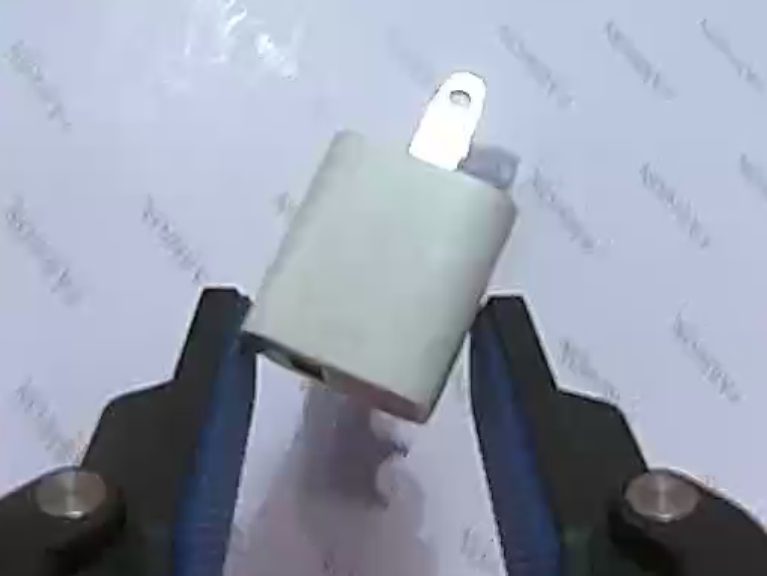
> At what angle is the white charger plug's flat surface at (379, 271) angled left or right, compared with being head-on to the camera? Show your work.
Normal (right, down, forward): (0.00, -0.18, -0.98)
Result: 0°
